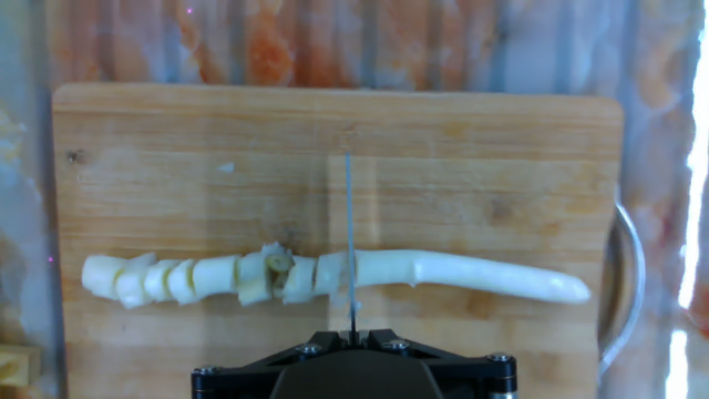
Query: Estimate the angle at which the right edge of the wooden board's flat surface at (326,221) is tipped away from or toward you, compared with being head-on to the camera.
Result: 3° toward.
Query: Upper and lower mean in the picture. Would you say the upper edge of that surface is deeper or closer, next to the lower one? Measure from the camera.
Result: Closer.
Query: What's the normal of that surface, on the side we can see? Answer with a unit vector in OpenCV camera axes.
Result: x=0.00, y=0.12, z=-0.99
